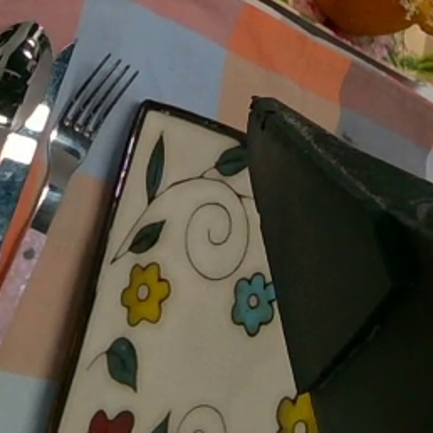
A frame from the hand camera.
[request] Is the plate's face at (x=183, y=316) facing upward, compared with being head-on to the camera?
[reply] No.
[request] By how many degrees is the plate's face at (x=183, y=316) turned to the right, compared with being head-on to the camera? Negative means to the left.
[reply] 38
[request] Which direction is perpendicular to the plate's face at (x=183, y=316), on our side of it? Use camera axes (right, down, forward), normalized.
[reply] [0.64, 0.10, -0.76]
